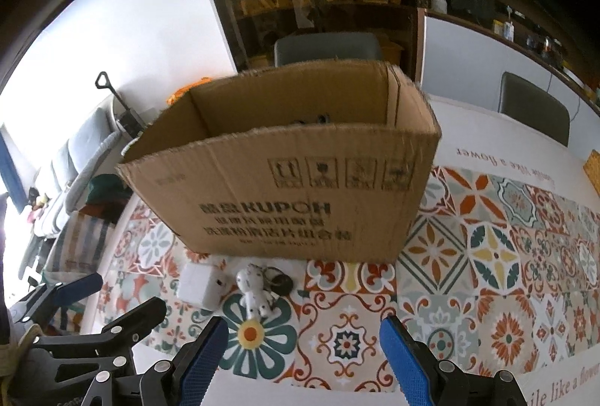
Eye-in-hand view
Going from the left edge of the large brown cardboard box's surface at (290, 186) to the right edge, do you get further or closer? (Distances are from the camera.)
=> closer
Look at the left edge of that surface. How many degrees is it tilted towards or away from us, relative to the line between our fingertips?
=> 7 deg away
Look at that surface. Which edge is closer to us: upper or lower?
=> upper
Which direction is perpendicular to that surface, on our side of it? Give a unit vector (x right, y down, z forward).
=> (-0.13, 0.77, -0.63)
